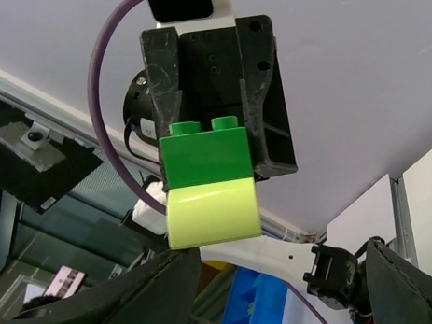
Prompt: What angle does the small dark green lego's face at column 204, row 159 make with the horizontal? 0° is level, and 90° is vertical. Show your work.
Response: Normal (right, down, forward): (-0.18, 0.00, -0.98)
Up: (-0.87, -0.49, -0.09)
Result: 76°

